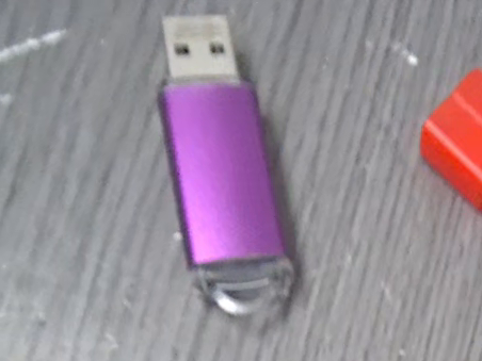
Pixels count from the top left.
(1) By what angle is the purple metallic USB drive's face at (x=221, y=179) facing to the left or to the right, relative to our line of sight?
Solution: 6 deg left
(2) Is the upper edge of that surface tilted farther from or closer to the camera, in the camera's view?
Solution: Farther
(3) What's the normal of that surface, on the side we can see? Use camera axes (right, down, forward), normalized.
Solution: [-0.07, -0.62, -0.78]
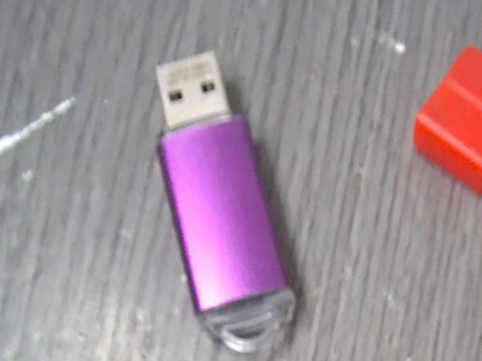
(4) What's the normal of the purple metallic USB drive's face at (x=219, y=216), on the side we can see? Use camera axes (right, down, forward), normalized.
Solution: [-0.15, -0.55, -0.82]
